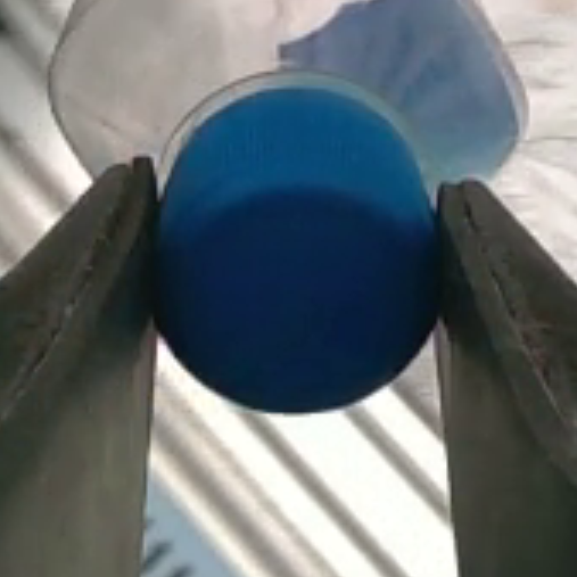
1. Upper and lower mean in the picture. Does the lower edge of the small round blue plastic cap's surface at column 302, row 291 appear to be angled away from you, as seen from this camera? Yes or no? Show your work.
Normal (right, down, forward): [0.09, 0.34, -0.93]
Result: Yes.
